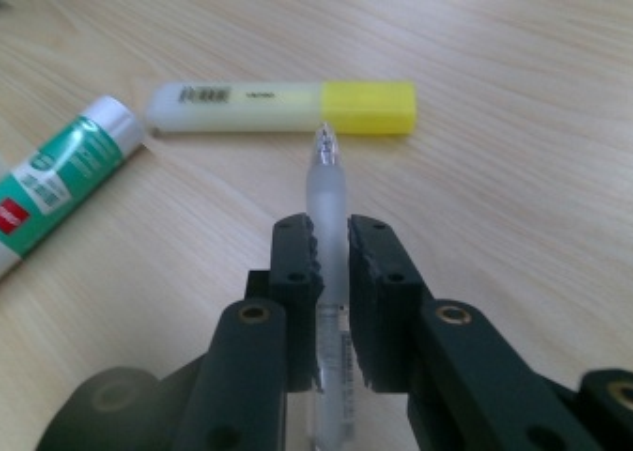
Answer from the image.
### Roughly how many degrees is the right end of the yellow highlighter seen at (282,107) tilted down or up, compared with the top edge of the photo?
0°

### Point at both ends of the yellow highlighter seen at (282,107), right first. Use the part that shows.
(415,108) and (146,107)

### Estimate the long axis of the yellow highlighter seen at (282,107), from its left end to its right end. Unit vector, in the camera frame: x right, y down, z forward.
(1.00, 0.04, -0.07)

